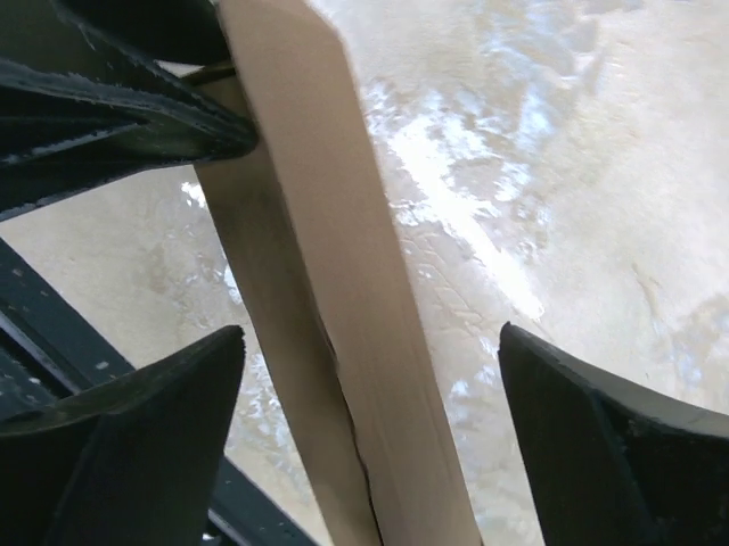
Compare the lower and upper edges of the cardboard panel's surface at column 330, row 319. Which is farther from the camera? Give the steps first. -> Normal (right, down, forward): (-0.03, 0.18, -0.98)
Result: Lower
